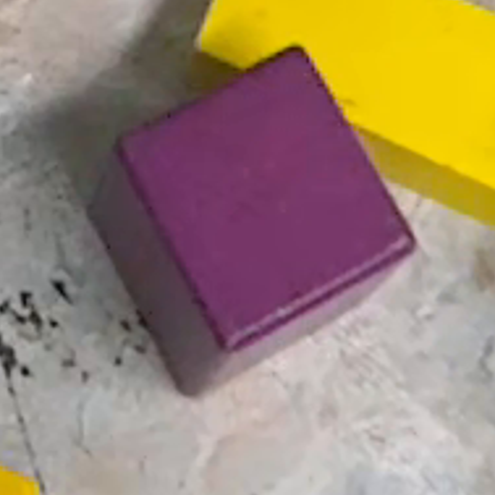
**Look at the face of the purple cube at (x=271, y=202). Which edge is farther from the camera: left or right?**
right

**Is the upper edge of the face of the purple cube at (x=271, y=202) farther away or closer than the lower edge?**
farther away

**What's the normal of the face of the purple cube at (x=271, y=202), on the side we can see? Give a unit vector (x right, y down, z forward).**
x=0.18, y=-0.26, z=-0.95

